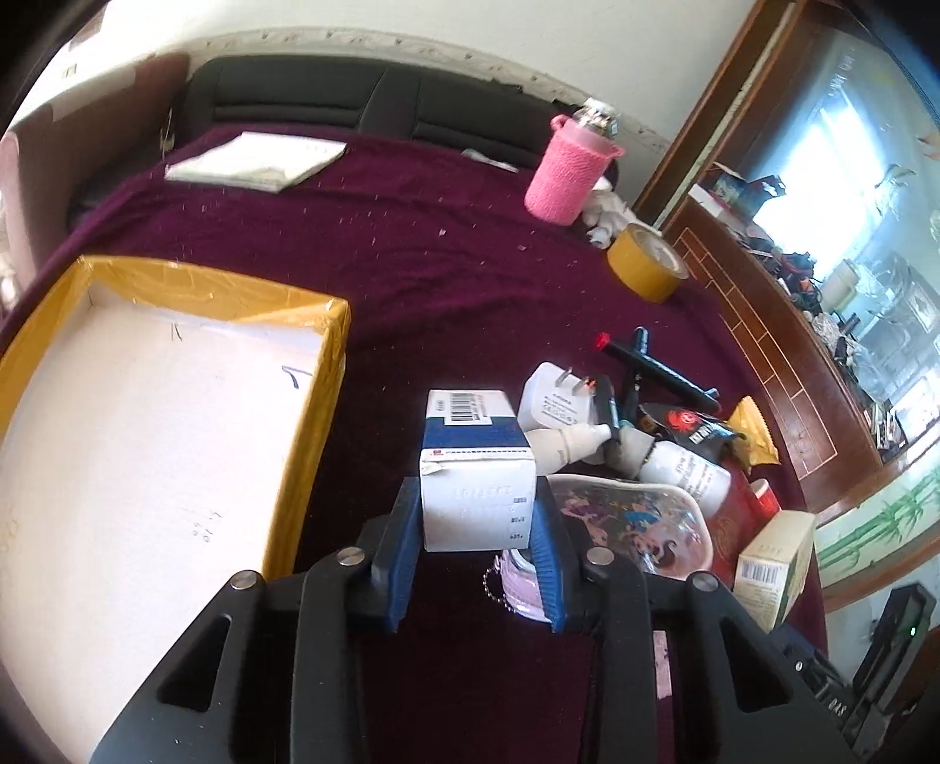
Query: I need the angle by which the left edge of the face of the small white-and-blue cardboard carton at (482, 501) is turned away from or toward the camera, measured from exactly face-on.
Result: toward the camera by 6 degrees
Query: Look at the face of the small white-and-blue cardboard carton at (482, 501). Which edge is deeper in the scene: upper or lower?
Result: the lower edge
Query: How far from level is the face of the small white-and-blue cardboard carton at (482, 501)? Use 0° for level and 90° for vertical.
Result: 50 degrees
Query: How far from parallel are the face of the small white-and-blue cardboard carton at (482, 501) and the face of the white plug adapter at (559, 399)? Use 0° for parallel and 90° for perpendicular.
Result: 46 degrees
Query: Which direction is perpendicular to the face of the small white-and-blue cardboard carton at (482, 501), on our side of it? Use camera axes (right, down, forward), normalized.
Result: [0.06, 0.17, -0.98]
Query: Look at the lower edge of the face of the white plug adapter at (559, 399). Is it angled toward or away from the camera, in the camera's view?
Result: toward the camera
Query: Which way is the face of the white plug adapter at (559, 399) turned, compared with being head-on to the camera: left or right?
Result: right
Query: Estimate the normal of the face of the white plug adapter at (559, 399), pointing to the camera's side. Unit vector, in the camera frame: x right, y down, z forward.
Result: [0.31, -0.55, -0.78]
